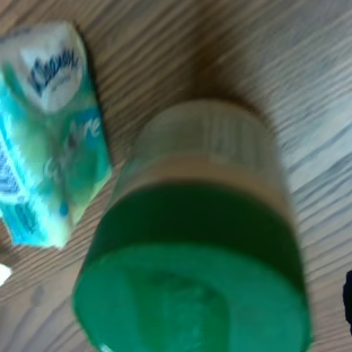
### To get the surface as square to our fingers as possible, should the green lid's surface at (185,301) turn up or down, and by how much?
turn it down by 7°

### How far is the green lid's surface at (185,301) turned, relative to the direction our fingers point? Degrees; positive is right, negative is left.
-5

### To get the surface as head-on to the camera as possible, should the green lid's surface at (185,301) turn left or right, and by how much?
turn it right by 4°

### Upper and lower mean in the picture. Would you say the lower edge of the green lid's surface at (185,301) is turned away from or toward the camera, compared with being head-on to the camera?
away

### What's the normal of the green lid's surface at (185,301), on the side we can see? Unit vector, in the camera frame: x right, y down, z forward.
x=-0.08, y=0.38, z=-0.92

